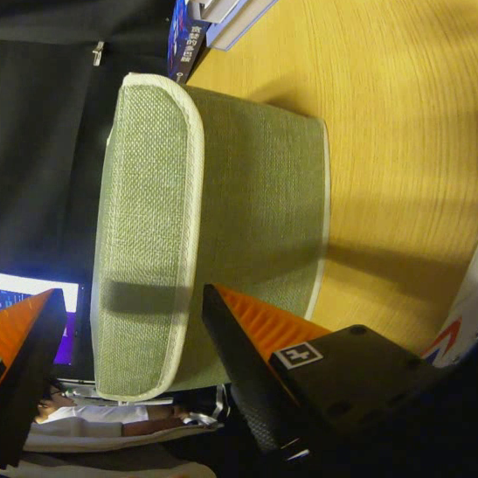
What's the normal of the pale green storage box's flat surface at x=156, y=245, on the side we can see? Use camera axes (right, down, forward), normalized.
x=0.31, y=0.17, z=-0.93
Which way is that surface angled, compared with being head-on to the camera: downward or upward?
down
